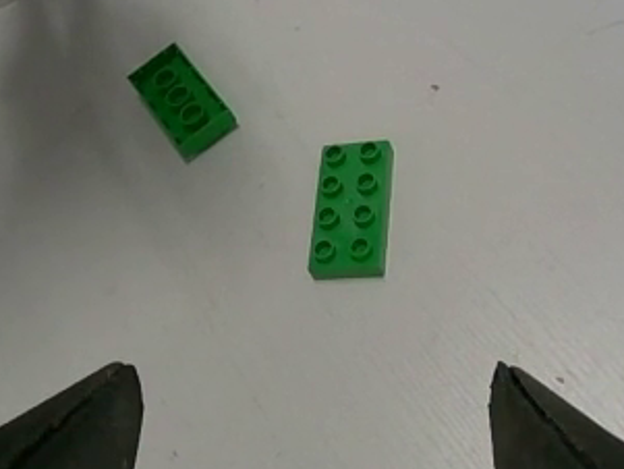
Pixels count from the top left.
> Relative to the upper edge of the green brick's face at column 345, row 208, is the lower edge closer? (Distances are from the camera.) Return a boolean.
True
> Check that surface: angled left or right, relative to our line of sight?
Left.
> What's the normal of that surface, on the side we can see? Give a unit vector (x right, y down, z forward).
(-0.35, -0.46, -0.81)
